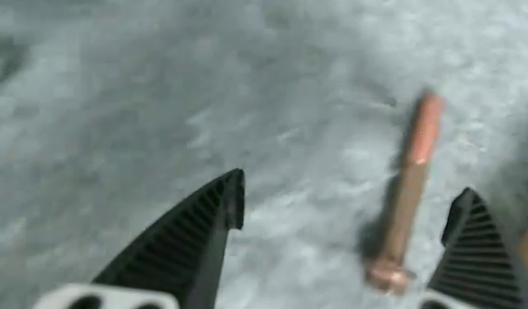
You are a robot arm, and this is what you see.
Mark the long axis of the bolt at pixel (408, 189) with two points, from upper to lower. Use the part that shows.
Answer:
(433, 93) and (381, 290)
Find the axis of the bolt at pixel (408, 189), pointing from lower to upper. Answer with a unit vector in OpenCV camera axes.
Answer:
x=0.33, y=-0.94, z=0.09
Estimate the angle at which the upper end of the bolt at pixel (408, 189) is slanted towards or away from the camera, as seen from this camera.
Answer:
7 deg away
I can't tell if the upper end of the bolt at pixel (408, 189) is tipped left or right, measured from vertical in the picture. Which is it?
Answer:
Right
